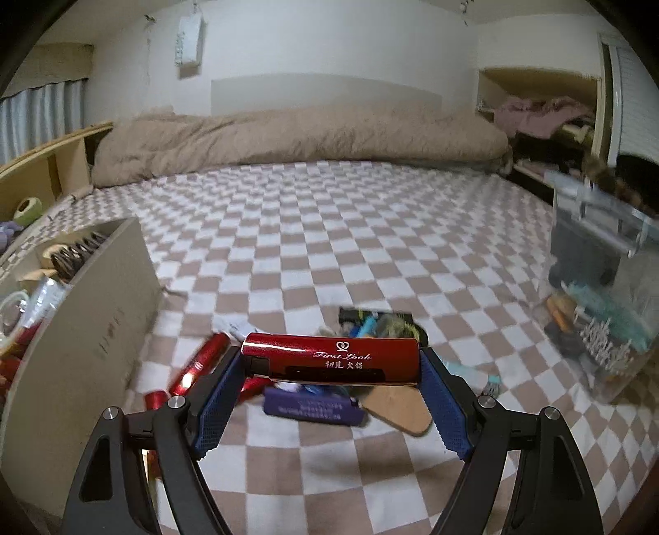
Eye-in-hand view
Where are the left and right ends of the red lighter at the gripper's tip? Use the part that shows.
x=240, y=355 and x=421, y=361

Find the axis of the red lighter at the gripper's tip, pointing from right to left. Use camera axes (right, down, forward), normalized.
x=-1.00, y=0.00, z=0.08

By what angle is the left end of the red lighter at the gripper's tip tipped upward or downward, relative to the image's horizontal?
2° upward.

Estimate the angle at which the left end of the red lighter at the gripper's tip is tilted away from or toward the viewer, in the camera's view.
5° away from the viewer.

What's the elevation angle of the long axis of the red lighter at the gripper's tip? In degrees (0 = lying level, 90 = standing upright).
4°.

